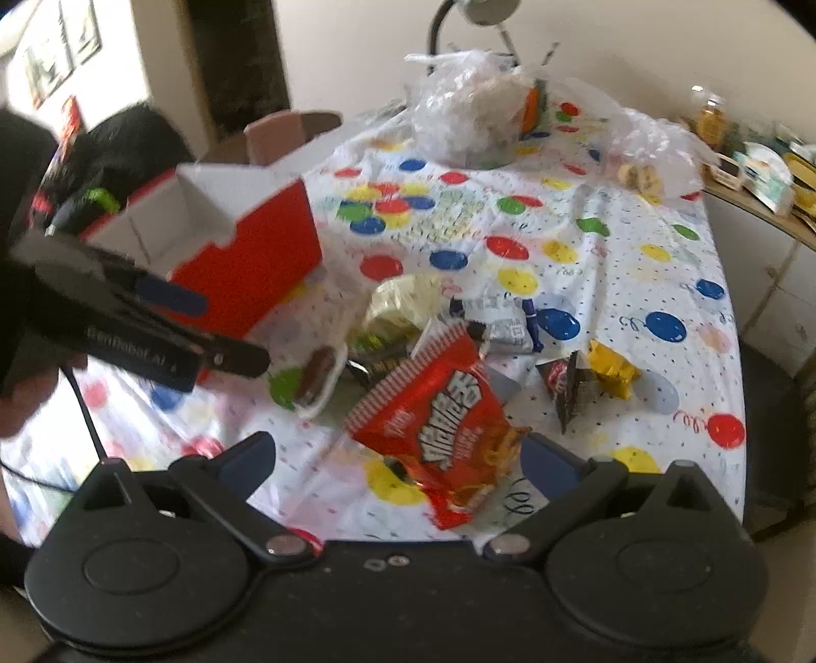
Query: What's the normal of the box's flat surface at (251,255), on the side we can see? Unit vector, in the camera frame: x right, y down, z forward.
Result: (0.87, 0.31, -0.39)
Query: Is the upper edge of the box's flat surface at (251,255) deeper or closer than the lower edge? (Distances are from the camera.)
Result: closer
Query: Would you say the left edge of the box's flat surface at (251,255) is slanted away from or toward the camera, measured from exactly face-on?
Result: toward the camera
